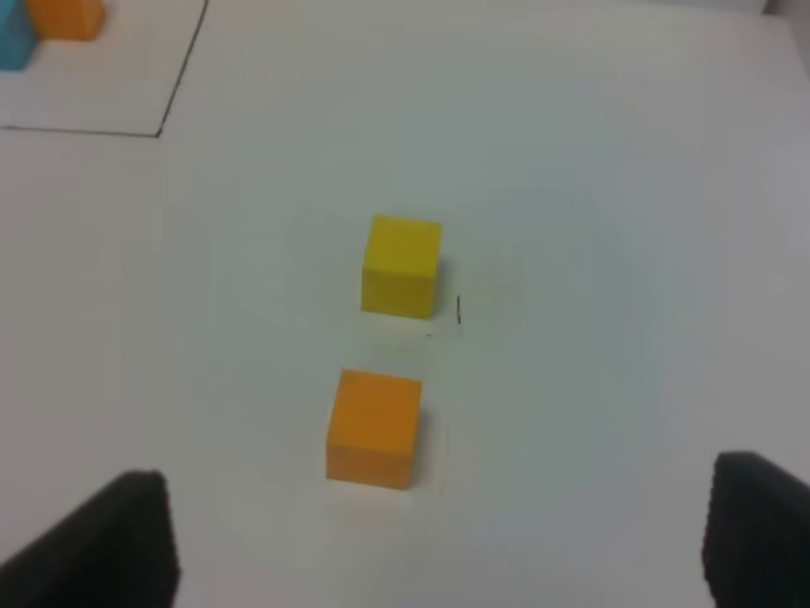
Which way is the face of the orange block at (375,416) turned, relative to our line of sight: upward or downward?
upward
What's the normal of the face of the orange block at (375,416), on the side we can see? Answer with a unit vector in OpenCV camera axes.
[0.06, -0.57, -0.82]
